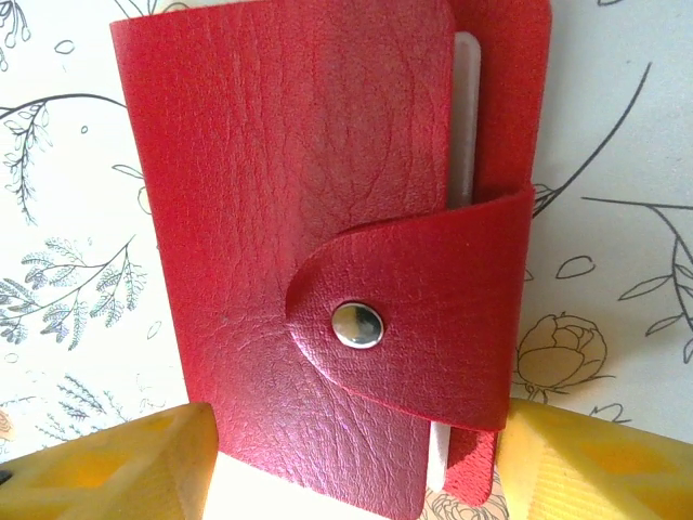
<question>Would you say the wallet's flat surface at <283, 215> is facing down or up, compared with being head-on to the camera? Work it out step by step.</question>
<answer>Normal (right, down, forward): (-0.38, 0.37, -0.85)
Result: Down</answer>
